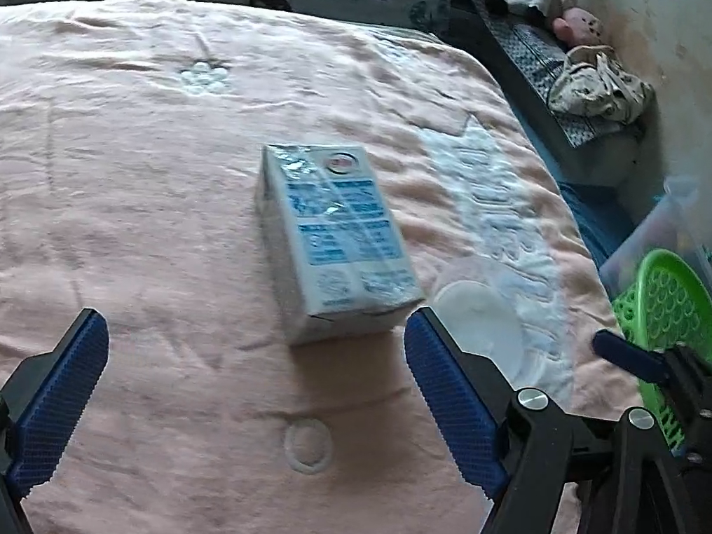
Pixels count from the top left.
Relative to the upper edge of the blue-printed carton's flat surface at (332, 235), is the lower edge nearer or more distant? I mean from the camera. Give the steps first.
Normal (right, down, forward): x=0.35, y=-0.50, z=-0.79
Result: Nearer

